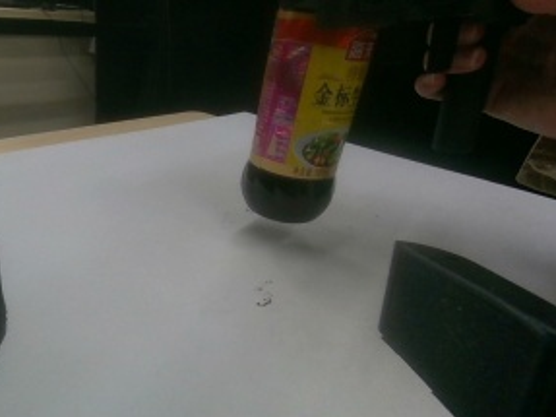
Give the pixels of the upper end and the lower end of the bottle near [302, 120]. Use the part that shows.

[331, 5] and [277, 220]

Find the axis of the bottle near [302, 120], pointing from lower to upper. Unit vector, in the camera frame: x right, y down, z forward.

x=0.22, y=-0.91, z=-0.36

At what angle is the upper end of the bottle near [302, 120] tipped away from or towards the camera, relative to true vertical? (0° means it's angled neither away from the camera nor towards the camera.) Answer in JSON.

{"direction": "away", "degrees": 3}

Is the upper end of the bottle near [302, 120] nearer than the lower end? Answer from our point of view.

yep

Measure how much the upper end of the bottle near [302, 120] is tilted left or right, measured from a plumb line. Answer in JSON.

{"direction": "left", "degrees": 2}

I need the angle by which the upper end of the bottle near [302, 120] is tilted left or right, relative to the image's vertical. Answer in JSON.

{"direction": "right", "degrees": 14}

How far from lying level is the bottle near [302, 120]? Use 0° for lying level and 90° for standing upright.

87°

